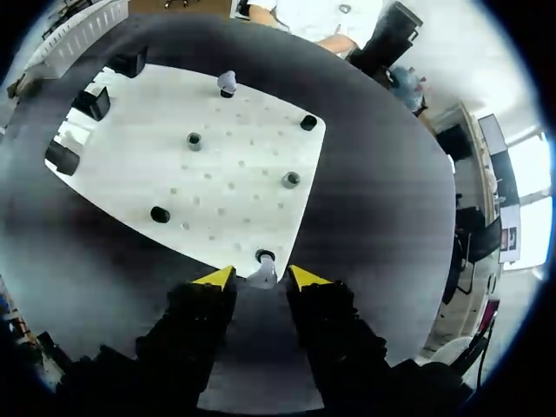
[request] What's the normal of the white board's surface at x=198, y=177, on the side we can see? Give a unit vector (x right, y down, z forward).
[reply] [0.29, -0.13, -0.95]
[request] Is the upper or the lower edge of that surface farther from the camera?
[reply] the upper edge
